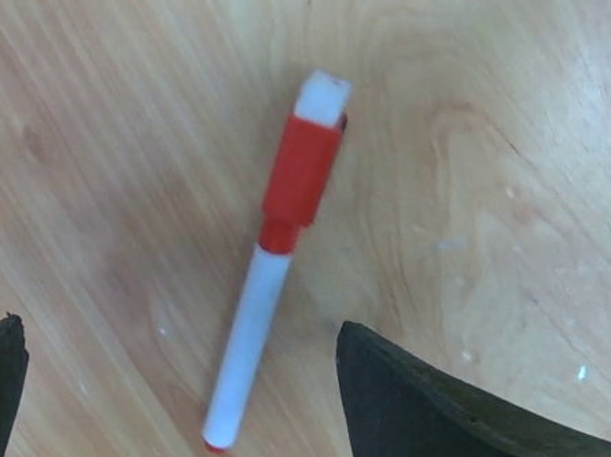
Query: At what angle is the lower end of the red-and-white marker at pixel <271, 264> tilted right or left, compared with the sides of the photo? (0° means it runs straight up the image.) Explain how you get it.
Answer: Ends: lower <214, 452>; upper <329, 73>
Result: left by 17°
